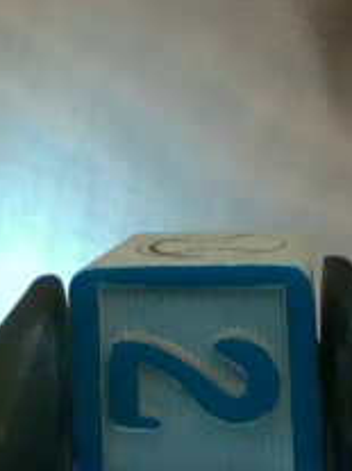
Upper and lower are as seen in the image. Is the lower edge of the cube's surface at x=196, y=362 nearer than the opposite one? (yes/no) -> no
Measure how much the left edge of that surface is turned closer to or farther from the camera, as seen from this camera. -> 6 deg farther
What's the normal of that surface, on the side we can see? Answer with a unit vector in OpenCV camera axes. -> x=-0.13, y=0.15, z=-0.98
